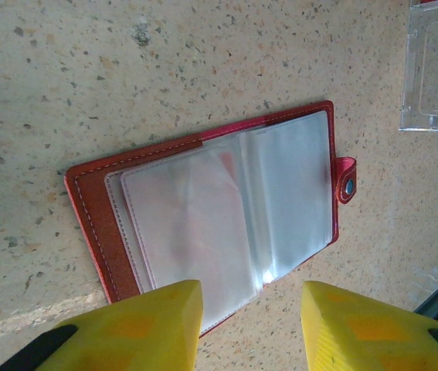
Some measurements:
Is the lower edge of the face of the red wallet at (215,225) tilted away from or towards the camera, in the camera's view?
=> away from the camera
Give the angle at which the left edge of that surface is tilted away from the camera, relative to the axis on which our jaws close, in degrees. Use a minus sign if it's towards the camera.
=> -36
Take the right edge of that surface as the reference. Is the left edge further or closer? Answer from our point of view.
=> closer
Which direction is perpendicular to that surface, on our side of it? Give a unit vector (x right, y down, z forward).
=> (0.50, 0.18, -0.85)
